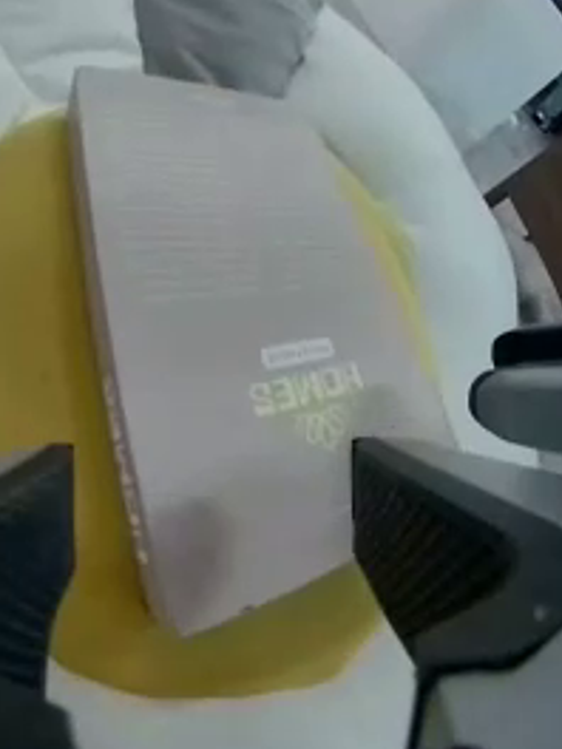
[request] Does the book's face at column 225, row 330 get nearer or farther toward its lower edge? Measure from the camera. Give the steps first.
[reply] Normal (right, down, forward): [0.54, -0.27, -0.80]
Result: Nearer
